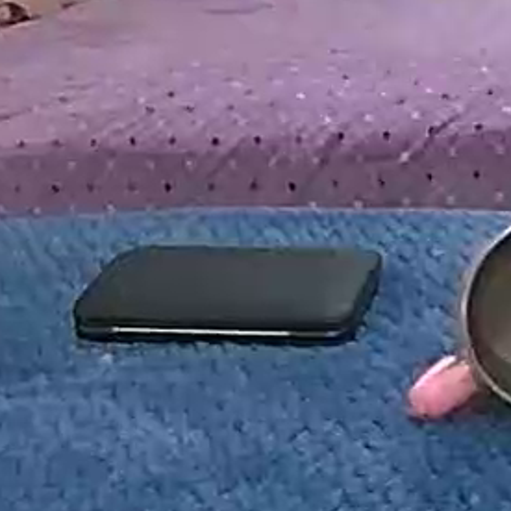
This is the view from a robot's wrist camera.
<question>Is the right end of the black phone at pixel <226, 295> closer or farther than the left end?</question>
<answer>Closer.</answer>
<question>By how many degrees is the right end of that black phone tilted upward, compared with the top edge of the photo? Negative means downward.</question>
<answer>0</answer>
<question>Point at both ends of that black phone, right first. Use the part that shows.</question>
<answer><380, 294> and <74, 297></answer>
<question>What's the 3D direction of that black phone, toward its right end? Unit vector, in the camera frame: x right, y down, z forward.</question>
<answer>(0.95, 0.00, -0.30)</answer>
